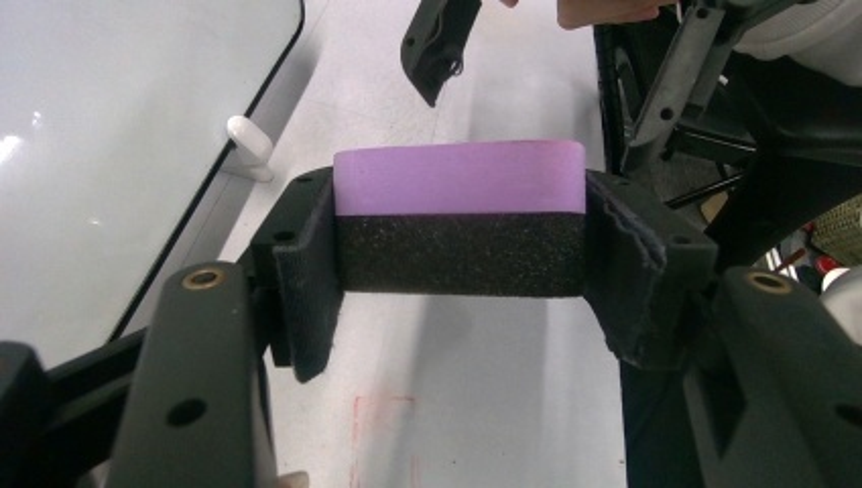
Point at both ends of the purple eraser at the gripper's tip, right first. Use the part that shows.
<585, 179> and <334, 184>

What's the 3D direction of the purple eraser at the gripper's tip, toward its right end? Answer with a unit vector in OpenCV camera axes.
[0.99, 0.00, -0.13]

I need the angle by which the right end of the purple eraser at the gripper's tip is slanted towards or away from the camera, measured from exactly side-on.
4° towards the camera

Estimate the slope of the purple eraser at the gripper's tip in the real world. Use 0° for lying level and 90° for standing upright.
18°

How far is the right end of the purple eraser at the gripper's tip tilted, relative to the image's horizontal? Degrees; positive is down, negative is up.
-1

